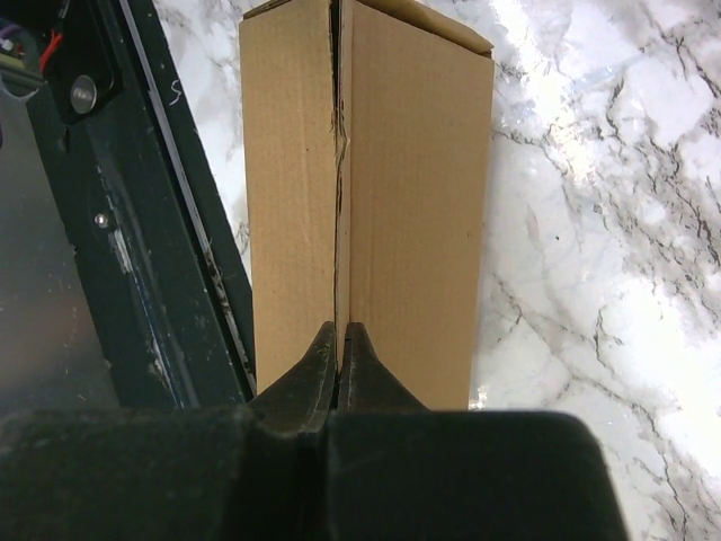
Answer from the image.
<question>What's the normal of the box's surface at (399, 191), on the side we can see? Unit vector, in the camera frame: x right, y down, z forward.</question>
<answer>x=0.66, y=0.15, z=-0.73</answer>
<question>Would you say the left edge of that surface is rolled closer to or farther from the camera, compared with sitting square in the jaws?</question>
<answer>closer to the camera</answer>
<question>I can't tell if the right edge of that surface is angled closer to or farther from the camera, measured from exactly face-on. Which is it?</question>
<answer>farther from the camera</answer>
